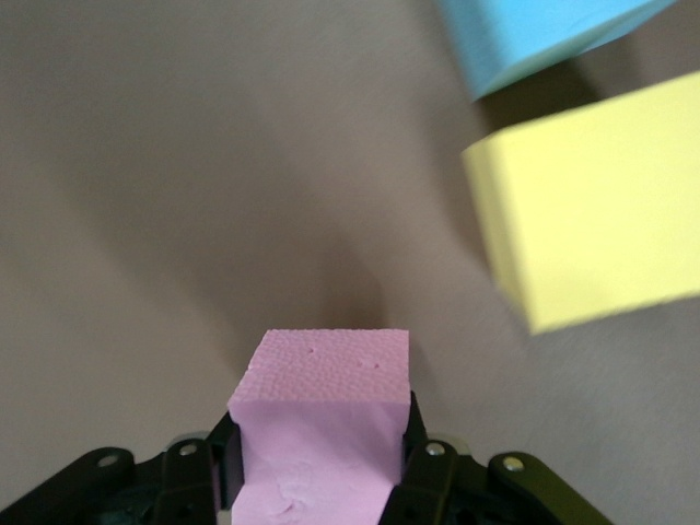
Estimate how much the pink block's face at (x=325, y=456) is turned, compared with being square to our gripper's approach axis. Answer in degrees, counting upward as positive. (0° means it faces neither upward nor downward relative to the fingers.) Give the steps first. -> Normal (right, down, forward): x=-0.08, y=0.20, z=-0.98
Fingers: x=0.01, y=-0.08, z=1.00
Result: -7
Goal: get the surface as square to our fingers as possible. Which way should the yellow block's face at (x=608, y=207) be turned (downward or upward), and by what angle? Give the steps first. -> Normal (right, down, forward): x=-0.16, y=0.20, z=-0.97
Fingers: x=0.01, y=-0.08, z=1.00
Result: Turn it 7 deg upward.
